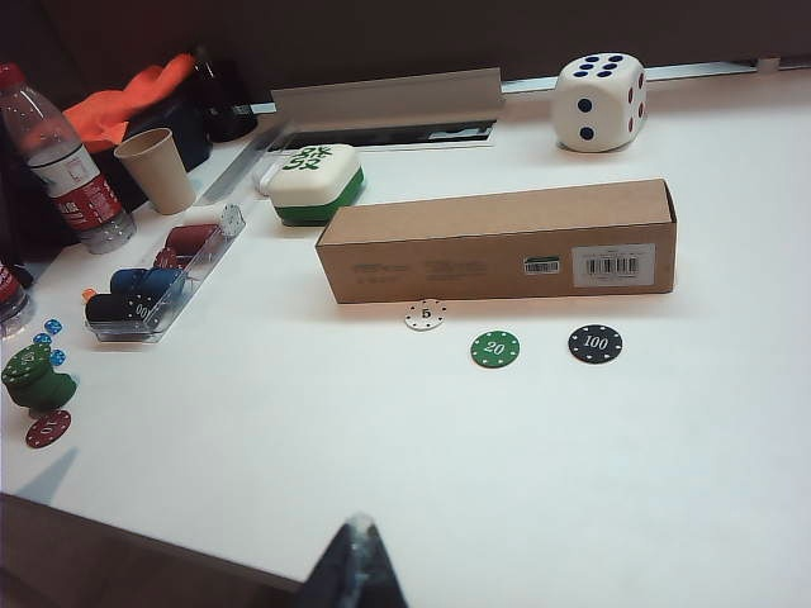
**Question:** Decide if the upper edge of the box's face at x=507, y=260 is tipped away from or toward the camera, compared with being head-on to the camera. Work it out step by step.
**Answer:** Normal (right, down, forward): (-0.22, 0.64, -0.74)
Result: Toward

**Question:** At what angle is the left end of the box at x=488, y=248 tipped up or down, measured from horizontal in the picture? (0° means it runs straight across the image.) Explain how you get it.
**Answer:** Ends: left x=317, y=260; right x=676, y=235
Result: 4 deg down

